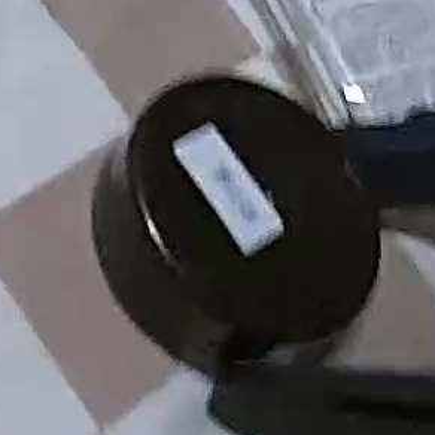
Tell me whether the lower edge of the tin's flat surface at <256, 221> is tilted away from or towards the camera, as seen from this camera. Towards the camera
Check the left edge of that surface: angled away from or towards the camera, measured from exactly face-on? Towards the camera
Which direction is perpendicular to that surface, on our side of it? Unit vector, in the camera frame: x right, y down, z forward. (0.42, -0.42, -0.80)
